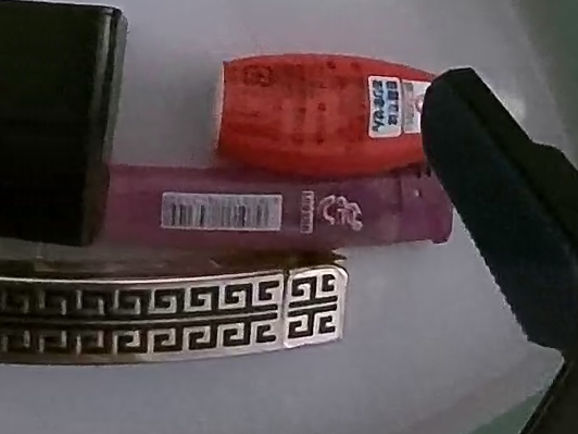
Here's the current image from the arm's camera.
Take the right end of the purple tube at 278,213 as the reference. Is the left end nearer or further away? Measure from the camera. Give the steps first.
Ends: left 103,202; right 452,209
Axis, right to left (right, down, forward): [-0.99, -0.04, -0.15]
Result: nearer
